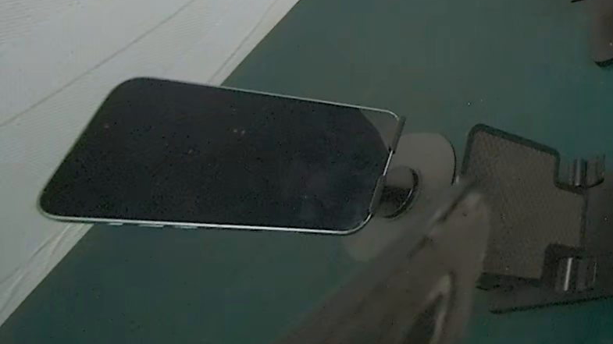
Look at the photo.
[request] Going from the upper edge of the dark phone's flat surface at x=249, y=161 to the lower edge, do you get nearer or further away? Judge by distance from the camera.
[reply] nearer
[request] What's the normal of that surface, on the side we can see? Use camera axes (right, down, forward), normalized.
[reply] (-0.02, -0.25, -0.97)
